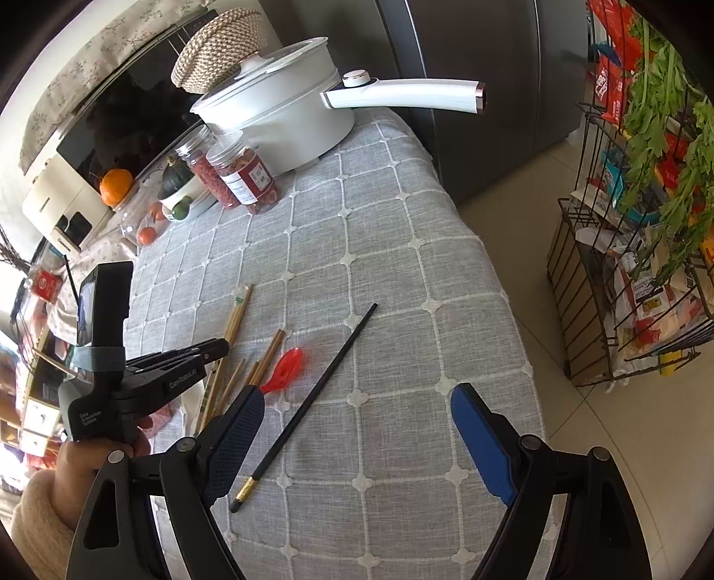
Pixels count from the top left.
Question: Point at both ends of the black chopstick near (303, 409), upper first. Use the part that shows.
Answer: (376, 303) and (230, 511)

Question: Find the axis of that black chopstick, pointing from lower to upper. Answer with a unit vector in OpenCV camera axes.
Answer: [0.56, -0.78, 0.27]

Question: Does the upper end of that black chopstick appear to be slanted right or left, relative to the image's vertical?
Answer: Right.

